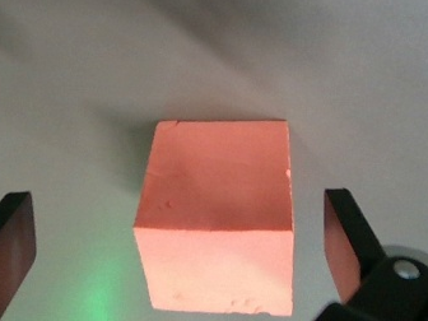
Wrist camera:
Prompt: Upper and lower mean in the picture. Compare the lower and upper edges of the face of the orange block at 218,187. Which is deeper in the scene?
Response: upper

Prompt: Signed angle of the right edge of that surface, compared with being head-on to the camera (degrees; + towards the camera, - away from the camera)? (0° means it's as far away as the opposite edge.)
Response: 7

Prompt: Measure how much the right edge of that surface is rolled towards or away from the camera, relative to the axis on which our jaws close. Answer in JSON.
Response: {"direction": "towards", "degrees": 5}

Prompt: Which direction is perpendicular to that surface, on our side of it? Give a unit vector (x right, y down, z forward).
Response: [-0.10, -0.65, -0.75]

